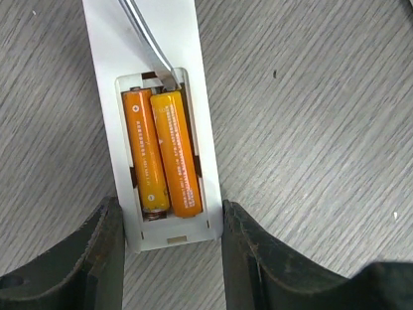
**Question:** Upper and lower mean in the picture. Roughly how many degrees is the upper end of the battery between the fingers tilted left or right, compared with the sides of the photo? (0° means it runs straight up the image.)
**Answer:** 12° left

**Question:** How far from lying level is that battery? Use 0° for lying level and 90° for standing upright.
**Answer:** 3°

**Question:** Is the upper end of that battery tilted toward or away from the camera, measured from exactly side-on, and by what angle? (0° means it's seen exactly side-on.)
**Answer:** 12° toward the camera

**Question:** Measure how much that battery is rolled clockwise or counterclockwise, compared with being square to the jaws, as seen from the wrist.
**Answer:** 15° counterclockwise

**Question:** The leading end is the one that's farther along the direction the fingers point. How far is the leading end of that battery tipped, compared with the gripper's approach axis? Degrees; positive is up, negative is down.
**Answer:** 52

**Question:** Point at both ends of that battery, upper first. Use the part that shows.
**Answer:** 163,93 and 190,216

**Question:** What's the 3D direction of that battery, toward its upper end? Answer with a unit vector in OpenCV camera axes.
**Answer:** [-0.20, -0.96, -0.22]

